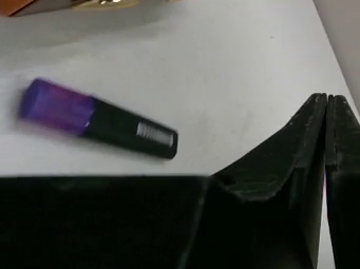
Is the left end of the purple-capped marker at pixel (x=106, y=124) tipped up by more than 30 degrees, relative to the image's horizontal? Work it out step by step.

Ends: left (x=23, y=95); right (x=177, y=148)
Result: no

